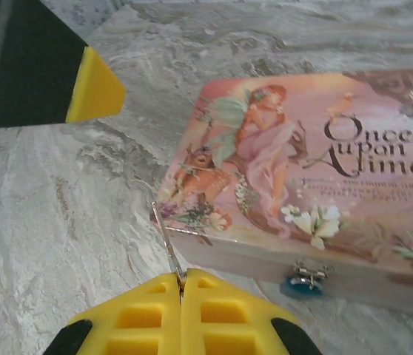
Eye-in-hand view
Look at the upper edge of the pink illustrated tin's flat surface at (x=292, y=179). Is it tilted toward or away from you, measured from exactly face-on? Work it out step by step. Normal (right, down, forward): [-0.23, -0.57, -0.79]
Result: away
